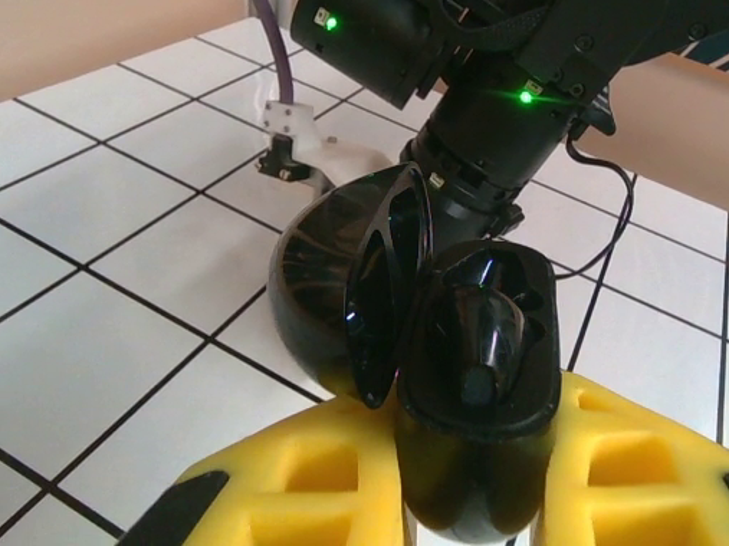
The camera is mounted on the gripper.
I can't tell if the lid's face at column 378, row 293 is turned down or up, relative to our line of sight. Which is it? up
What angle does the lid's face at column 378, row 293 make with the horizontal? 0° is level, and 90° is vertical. 67 degrees
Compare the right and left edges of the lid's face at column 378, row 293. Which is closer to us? the left edge
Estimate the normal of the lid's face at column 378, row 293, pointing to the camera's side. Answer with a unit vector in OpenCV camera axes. [0.94, -0.08, -0.34]
